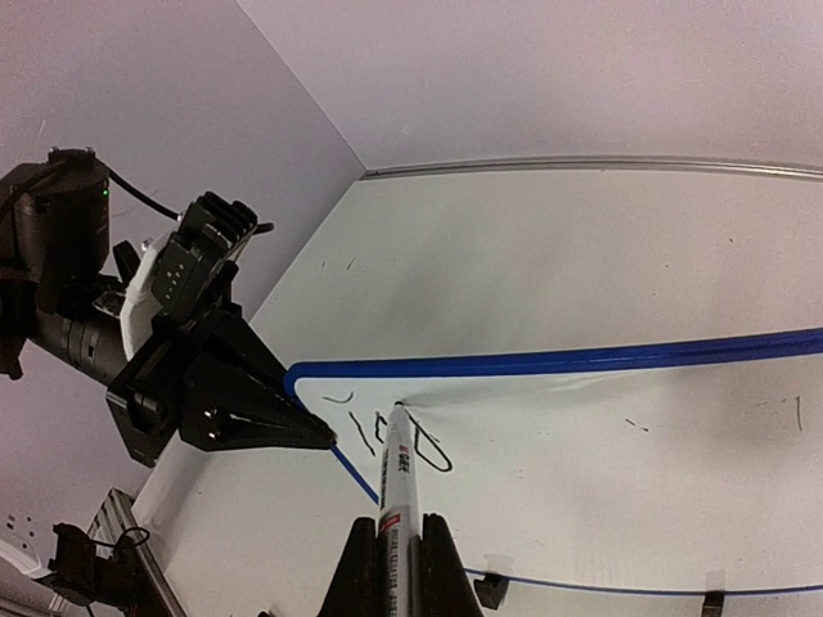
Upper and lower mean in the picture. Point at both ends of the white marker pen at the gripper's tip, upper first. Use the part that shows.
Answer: x=396, y=404 and x=403, y=616
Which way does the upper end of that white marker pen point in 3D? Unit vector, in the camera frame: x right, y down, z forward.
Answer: [-0.04, -0.17, 0.98]
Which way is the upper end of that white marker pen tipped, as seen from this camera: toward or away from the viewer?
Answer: away from the viewer
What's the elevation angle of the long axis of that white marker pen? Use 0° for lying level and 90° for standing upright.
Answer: 31°
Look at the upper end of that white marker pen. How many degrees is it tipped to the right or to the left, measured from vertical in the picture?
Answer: to the left by 2°
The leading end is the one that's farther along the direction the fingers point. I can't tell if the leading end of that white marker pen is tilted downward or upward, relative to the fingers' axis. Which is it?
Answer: downward
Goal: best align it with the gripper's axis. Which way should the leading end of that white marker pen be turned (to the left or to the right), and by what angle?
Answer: turn it to the right by 1°
